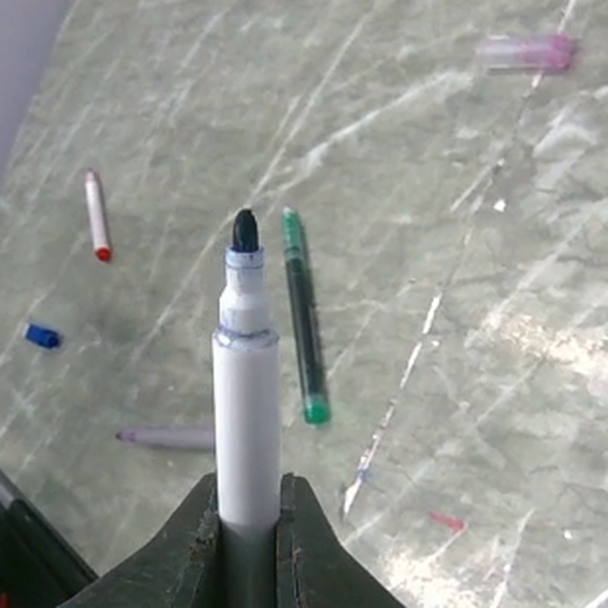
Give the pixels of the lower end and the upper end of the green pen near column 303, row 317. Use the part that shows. column 317, row 424 and column 290, row 208
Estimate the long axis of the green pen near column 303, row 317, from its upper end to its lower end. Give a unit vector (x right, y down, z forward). [0.11, 0.86, -0.50]
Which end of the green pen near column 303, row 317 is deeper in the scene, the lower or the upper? upper
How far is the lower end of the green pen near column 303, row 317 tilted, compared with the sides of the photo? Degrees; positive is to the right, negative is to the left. 7
